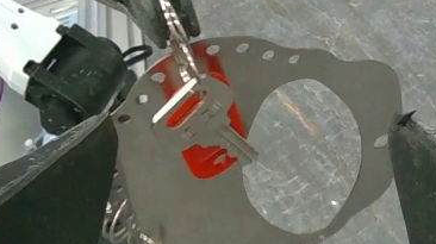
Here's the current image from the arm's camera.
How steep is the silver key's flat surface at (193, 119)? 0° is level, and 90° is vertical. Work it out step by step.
Normal (right, down, forward): (-0.07, 0.41, -0.91)
Up: (-0.24, -0.58, -0.78)
Result: 61°
